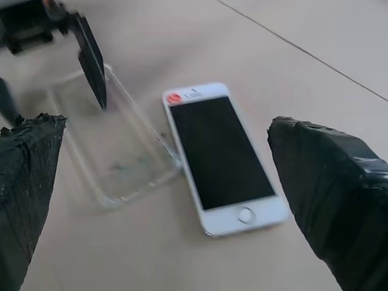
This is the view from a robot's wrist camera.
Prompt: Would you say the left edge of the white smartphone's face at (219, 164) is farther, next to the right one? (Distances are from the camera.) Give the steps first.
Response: Normal (right, down, forward): x=0.11, y=-0.52, z=-0.85
Result: No.

